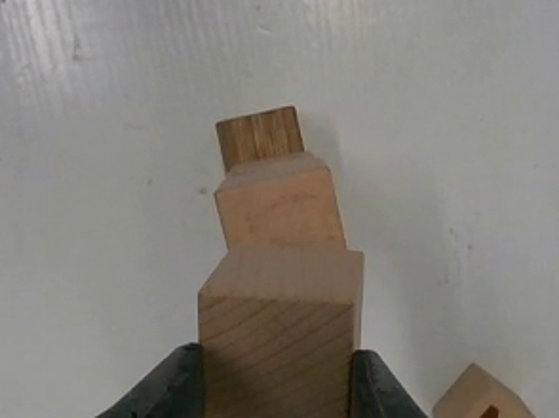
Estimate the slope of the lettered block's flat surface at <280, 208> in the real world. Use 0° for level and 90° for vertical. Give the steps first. Normal (right, down, forward): [0.04, 0.10, -0.99]
Up: [-0.01, 0.16, -0.99]
Result: 4 degrees
